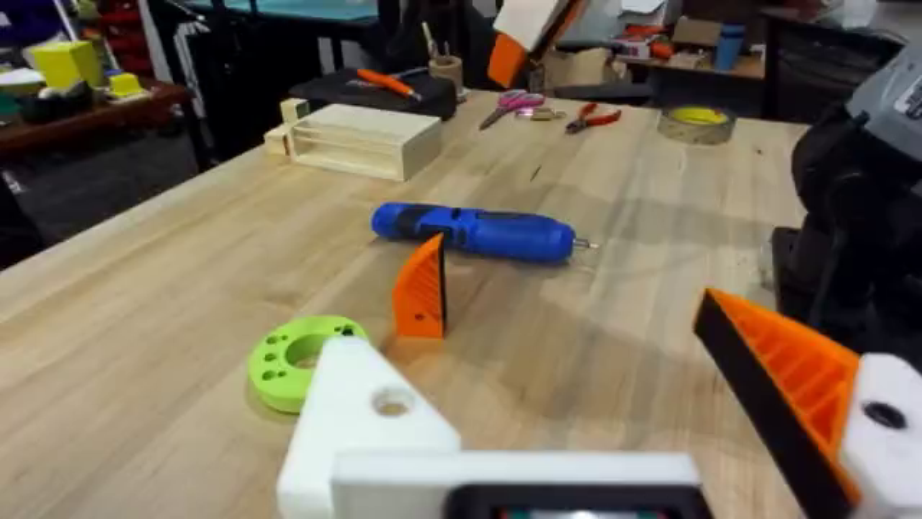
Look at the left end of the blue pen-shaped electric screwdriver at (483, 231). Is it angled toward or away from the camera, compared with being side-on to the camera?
Away.
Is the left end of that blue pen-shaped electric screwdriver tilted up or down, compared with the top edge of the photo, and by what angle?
9 degrees up.
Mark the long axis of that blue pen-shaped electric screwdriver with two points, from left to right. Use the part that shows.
(372, 214) and (595, 248)
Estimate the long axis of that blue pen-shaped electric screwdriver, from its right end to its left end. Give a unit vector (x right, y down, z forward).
x=-0.93, y=-0.16, z=0.32
